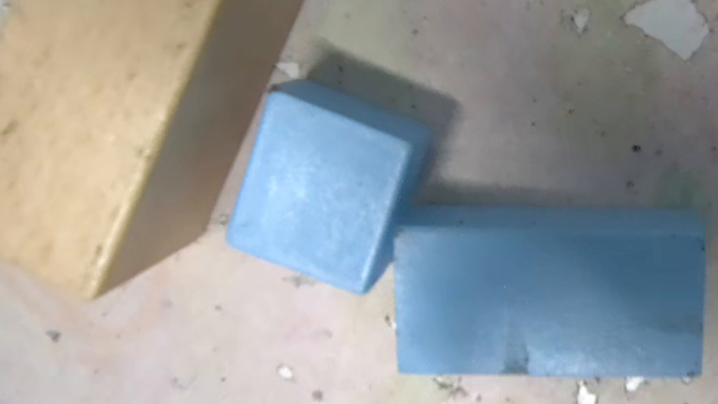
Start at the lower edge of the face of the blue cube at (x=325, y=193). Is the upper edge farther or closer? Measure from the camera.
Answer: closer
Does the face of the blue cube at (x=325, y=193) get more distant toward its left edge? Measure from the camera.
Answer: yes
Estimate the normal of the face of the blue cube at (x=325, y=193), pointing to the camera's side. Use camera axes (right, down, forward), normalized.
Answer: [-0.33, 0.28, -0.90]
